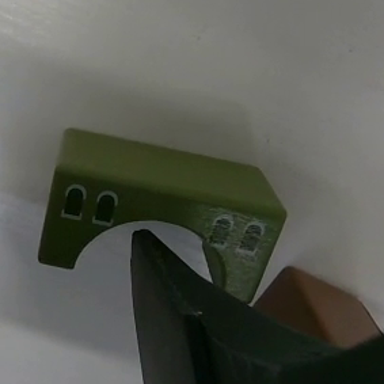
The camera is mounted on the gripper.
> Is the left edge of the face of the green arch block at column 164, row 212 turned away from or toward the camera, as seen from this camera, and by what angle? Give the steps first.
Normal (right, down, forward): (0.14, 0.40, -0.91)
Result: 6 degrees toward
